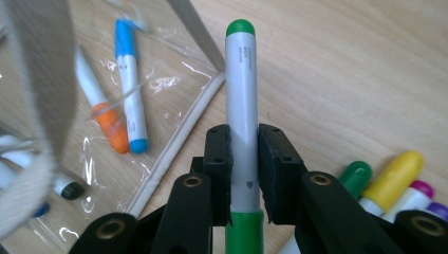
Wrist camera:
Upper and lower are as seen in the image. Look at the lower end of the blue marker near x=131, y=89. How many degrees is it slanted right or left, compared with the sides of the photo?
right by 9°

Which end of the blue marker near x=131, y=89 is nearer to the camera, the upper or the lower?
lower

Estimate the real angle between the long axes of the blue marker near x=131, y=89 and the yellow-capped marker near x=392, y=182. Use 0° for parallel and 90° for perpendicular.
60°

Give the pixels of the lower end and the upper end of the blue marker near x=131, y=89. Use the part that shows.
x=140, y=153 and x=120, y=19

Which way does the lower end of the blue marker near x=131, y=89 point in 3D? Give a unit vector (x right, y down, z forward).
x=0.25, y=0.93, z=-0.28

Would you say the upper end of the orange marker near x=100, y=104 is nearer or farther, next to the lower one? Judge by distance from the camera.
farther

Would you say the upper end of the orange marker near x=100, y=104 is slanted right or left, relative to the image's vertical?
left

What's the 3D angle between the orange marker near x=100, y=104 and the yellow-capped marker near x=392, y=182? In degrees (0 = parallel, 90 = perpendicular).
79°

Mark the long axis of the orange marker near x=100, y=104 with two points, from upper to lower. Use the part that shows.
x=72, y=48 and x=125, y=153

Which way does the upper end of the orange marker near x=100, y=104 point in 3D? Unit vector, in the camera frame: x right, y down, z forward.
x=-0.54, y=-0.79, z=0.28

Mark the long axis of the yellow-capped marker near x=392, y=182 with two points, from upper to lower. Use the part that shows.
x=419, y=153 and x=366, y=210

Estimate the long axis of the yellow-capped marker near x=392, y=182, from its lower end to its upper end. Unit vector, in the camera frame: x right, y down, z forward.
x=0.71, y=-0.70, z=0.08

